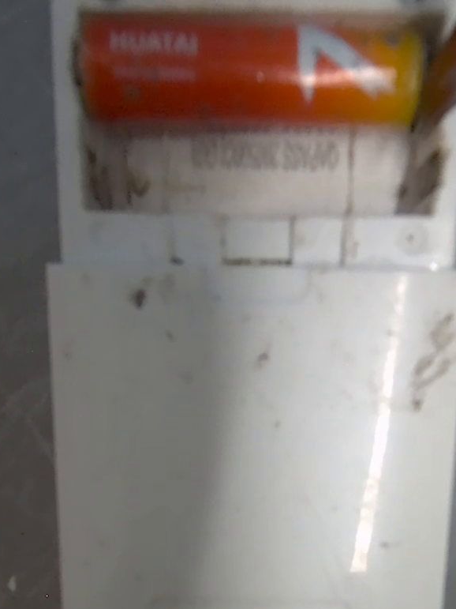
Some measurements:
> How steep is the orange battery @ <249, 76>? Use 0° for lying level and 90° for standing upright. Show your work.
Ends: right <423, 80>; left <75, 73>
Axis, left to right (right, down, forward): x=1.00, y=0.01, z=-0.03
Up: x=-0.28, y=-0.08, z=-0.96
Result: 15 degrees
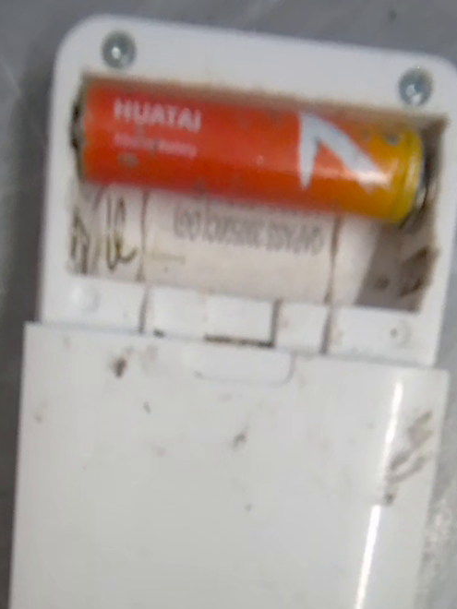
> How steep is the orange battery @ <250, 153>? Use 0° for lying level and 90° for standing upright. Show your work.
Ends: right <428, 181>; left <75, 125>
Axis, left to right (right, down, forward): x=0.98, y=0.13, z=0.15
Up: x=0.10, y=-0.17, z=-0.98
Result: 4 degrees
